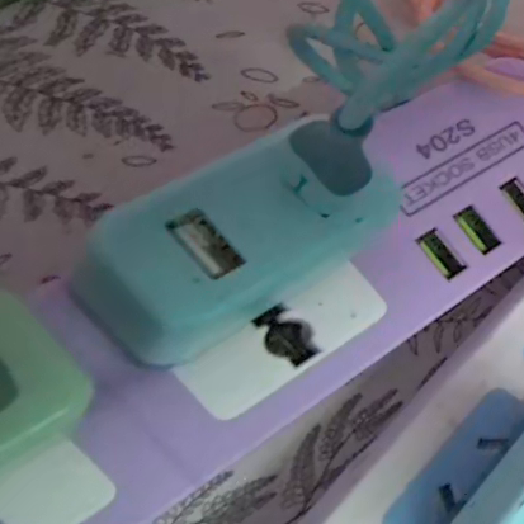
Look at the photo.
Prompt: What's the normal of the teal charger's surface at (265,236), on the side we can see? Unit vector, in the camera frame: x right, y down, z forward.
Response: [0.10, -0.11, -0.99]

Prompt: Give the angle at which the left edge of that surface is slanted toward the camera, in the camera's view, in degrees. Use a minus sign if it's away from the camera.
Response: 6

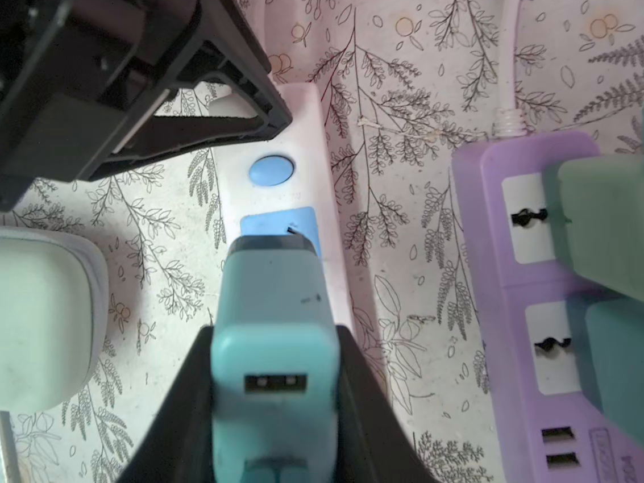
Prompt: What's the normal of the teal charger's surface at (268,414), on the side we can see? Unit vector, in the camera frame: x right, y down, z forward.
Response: [0.13, 0.39, -0.91]

